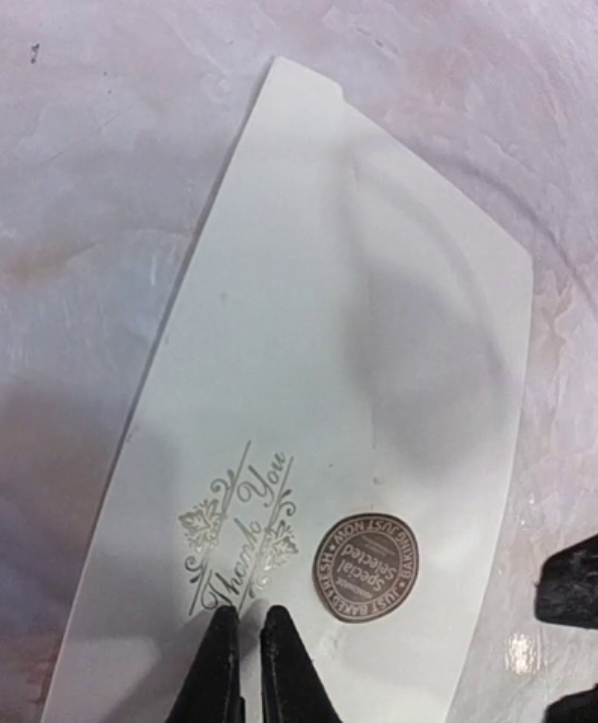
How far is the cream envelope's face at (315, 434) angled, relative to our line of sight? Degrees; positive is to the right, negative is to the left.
36

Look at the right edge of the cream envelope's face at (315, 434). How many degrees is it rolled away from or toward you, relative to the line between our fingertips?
28 degrees away

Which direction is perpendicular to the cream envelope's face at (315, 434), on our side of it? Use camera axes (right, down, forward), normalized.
x=0.56, y=-0.13, z=-0.82

